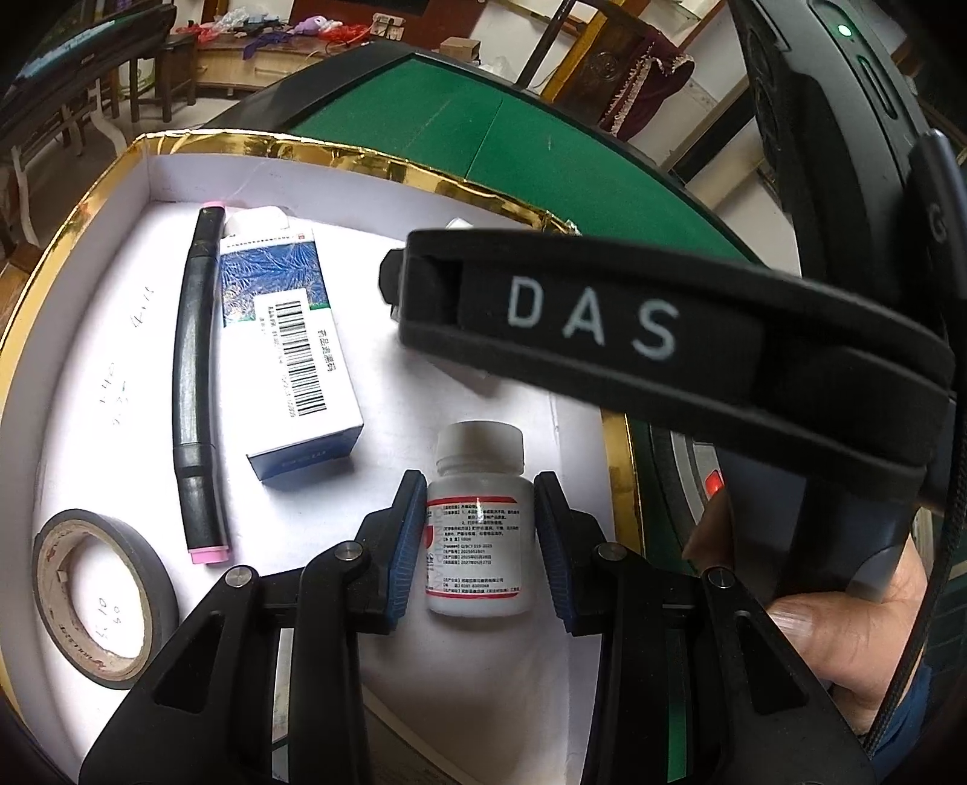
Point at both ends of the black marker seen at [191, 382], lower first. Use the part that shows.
[212, 563] and [214, 202]
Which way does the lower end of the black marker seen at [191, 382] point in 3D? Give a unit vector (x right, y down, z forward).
x=0.25, y=0.94, z=-0.23
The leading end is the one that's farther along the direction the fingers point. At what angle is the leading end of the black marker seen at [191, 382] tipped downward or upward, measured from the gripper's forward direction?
61 degrees upward
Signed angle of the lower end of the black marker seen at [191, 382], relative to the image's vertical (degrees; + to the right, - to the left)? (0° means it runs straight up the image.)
0
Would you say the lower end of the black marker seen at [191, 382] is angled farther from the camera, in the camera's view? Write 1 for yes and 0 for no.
0
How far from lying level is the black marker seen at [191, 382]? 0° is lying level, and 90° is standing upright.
5 degrees
